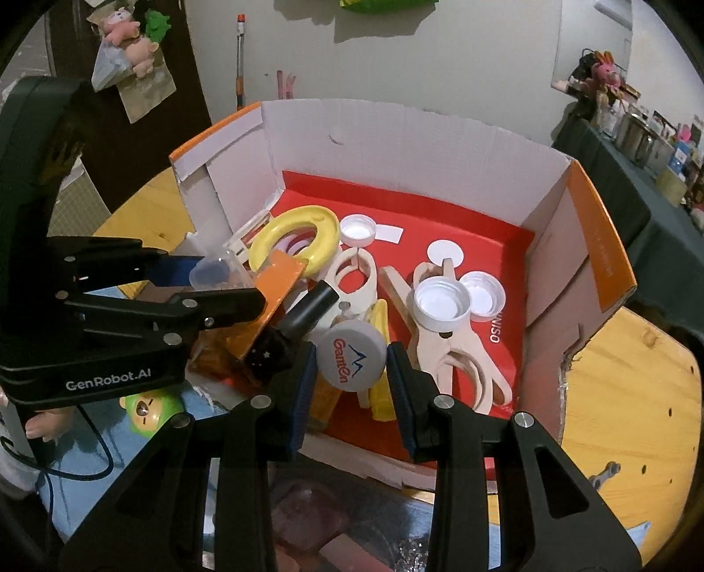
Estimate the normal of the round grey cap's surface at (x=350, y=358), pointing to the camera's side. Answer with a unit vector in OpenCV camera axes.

[-0.15, 0.15, -0.98]

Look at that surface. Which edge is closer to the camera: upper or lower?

The upper edge.

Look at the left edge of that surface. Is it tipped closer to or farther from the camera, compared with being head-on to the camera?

Farther from the camera.

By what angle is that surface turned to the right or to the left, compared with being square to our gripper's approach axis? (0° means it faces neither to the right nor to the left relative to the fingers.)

To the left by 10°.

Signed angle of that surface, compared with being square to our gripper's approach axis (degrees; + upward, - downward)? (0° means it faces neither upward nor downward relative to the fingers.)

7

